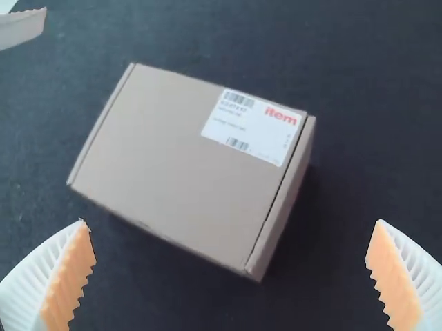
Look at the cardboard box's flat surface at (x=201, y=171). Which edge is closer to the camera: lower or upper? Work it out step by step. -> Normal (right, down, forward): x=-0.18, y=-0.33, z=-0.93
Result: lower
